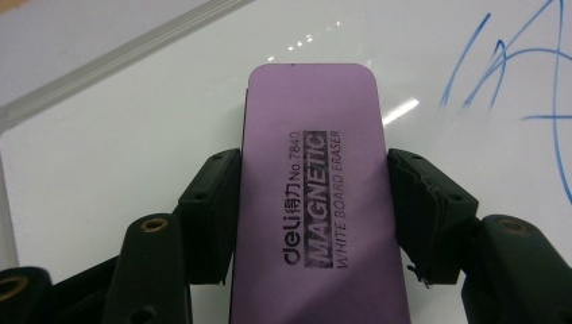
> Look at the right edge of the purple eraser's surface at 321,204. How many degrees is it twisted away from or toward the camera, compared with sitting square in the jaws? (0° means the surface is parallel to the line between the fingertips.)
0°
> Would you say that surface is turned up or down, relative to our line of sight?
Up
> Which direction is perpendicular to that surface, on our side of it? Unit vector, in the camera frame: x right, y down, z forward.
[-0.01, -0.41, -0.91]
